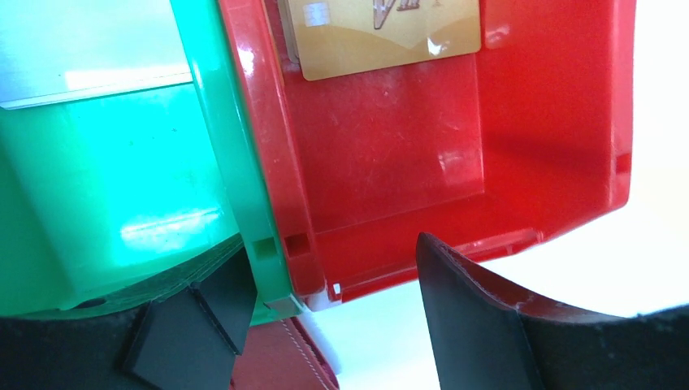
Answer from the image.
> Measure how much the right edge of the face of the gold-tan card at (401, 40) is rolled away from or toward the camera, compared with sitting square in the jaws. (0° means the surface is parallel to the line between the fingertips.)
17° away from the camera
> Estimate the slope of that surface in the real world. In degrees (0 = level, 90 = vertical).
6°
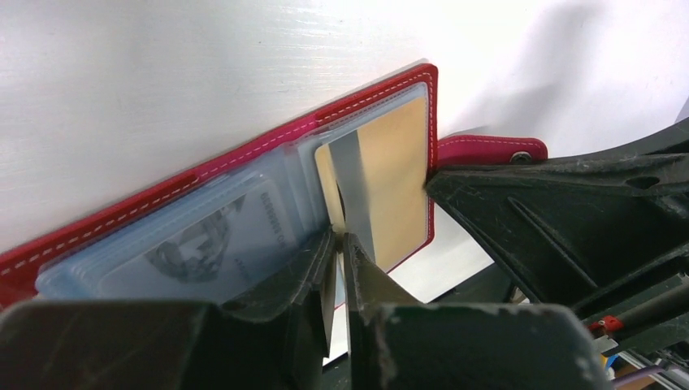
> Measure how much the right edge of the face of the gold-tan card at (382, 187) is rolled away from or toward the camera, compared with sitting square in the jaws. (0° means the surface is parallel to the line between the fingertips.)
38° away from the camera
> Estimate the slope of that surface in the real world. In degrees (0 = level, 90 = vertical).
1°
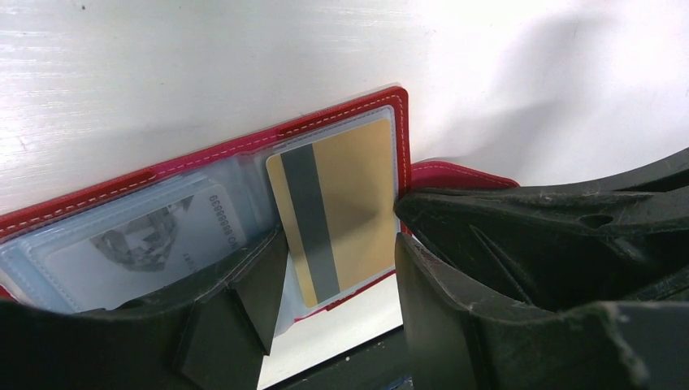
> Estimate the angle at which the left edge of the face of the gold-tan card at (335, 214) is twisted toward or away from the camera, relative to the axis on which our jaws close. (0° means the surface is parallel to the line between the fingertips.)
30° toward the camera
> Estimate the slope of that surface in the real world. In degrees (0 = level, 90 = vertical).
1°
